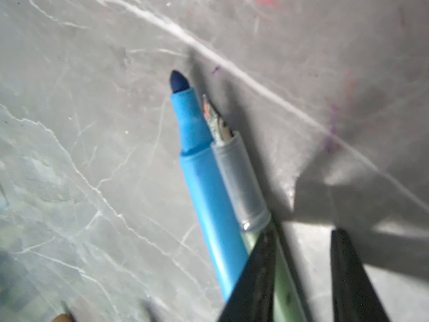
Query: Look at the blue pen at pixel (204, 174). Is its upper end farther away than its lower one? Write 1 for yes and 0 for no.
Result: 0
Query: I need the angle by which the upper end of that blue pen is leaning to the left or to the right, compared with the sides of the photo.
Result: left by 16 degrees
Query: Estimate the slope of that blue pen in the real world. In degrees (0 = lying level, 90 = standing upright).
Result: 6 degrees
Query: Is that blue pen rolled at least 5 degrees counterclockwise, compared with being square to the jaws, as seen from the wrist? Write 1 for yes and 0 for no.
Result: 1
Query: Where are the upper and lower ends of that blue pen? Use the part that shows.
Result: (175, 70) and (238, 293)
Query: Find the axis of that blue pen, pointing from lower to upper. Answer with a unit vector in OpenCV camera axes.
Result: [-0.31, -0.93, -0.21]
